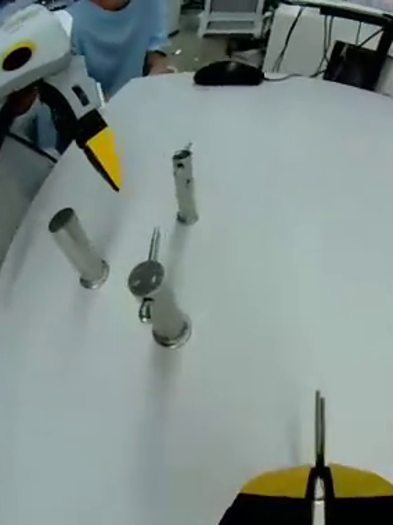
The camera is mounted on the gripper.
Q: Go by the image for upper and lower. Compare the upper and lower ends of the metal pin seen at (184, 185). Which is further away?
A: lower
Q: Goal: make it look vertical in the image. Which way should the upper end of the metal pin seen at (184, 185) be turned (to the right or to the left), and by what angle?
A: turn it 5° right
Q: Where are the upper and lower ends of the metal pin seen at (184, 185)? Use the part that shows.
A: (181, 145) and (188, 224)
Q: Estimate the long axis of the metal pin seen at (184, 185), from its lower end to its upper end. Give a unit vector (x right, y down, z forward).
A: (-0.10, -0.58, -0.81)
